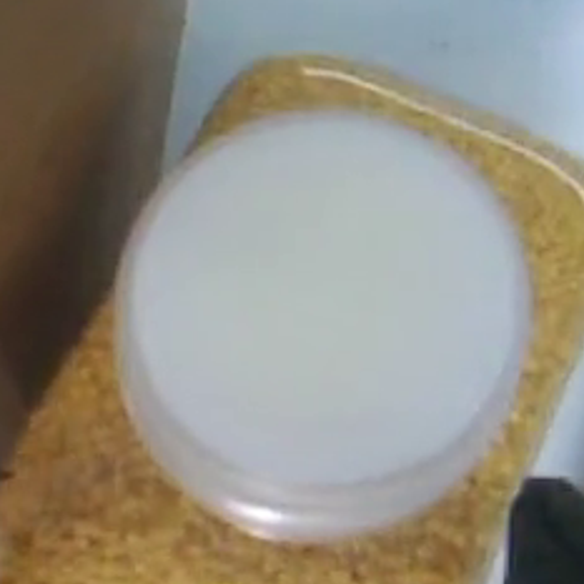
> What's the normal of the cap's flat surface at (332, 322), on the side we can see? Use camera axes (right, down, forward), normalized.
x=0.02, y=-0.33, z=-0.94
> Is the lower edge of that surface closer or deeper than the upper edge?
closer
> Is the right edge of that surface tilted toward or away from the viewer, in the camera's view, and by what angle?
3° away
